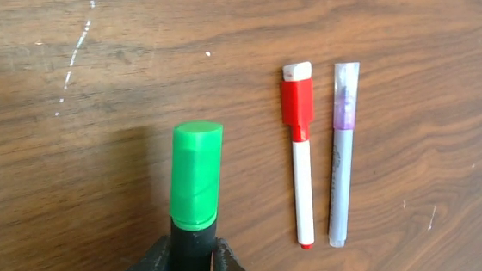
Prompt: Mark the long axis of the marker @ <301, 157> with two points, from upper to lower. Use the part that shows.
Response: <296, 63> and <305, 249>

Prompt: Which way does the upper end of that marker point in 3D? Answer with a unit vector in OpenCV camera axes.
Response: [-0.12, -0.96, -0.26]

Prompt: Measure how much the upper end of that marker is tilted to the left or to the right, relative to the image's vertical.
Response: 3° to the left.

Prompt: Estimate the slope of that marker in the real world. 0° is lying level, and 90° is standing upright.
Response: 2°.

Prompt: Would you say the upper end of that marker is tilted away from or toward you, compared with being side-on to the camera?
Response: Toward me.

